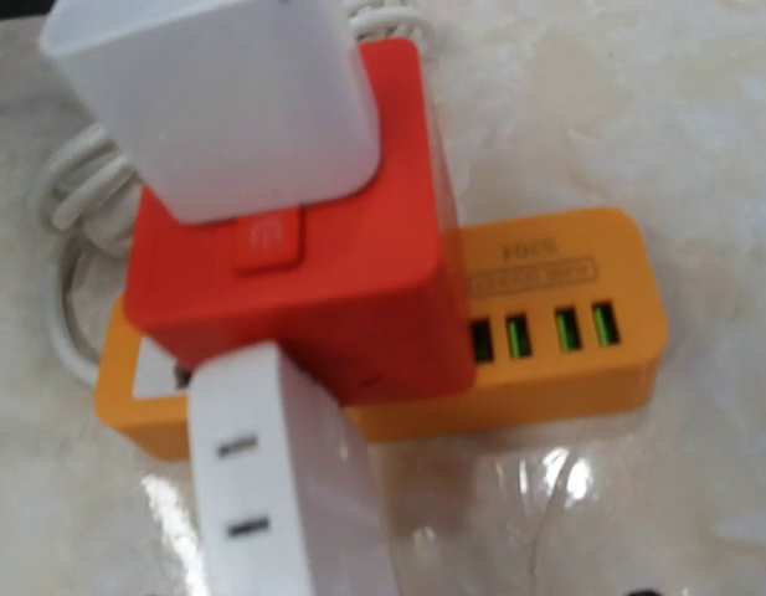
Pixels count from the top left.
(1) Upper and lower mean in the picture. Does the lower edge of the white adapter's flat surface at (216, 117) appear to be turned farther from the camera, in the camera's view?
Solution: yep
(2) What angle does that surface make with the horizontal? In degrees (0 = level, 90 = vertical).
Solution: 89°
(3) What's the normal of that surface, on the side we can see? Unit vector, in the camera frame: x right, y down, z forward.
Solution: [0.07, 0.83, -0.55]
